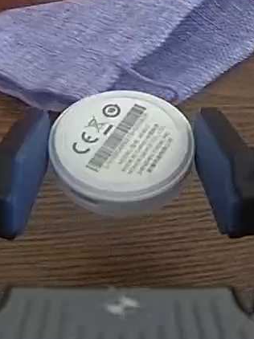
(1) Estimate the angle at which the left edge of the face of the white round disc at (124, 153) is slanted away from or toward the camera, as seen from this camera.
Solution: 3° away from the camera.
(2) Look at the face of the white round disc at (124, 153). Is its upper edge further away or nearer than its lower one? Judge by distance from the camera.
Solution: Further away.
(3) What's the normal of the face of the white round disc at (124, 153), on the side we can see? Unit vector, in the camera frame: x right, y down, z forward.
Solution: x=-0.04, y=-0.61, z=-0.79
